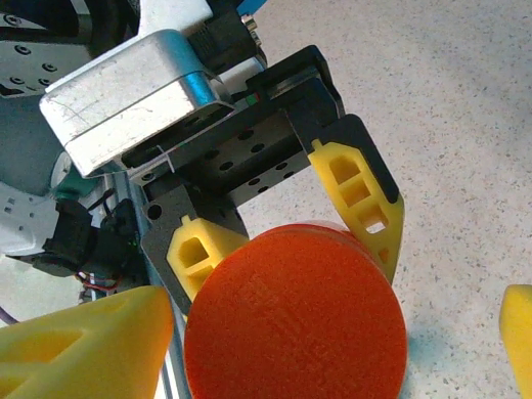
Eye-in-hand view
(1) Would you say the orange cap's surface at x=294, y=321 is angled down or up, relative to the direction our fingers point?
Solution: Up.
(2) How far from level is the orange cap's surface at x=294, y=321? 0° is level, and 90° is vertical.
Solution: 37°.
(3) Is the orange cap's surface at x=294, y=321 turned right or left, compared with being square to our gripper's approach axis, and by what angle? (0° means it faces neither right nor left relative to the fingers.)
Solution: 3° right.
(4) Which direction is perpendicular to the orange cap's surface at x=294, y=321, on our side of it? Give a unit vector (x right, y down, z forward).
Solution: (-0.12, -0.07, -0.99)
